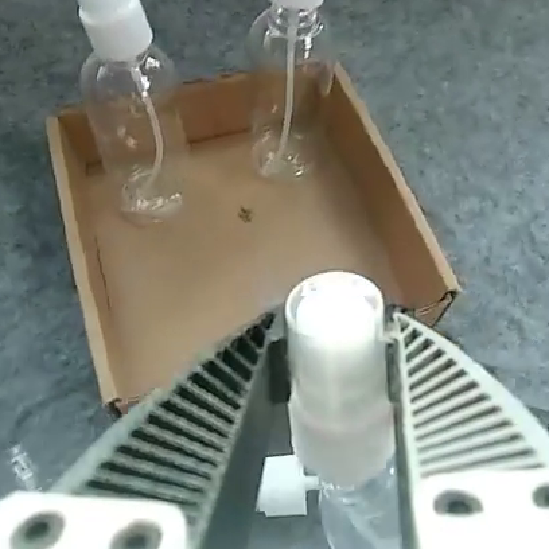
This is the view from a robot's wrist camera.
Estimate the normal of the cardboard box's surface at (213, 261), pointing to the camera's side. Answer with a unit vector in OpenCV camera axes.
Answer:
x=-0.02, y=-0.48, z=-0.88
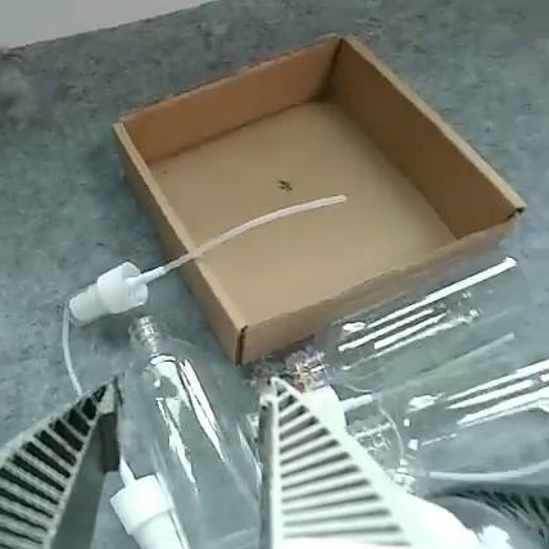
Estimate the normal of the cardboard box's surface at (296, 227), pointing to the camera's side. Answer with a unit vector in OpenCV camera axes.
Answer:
x=0.10, y=-0.52, z=-0.85
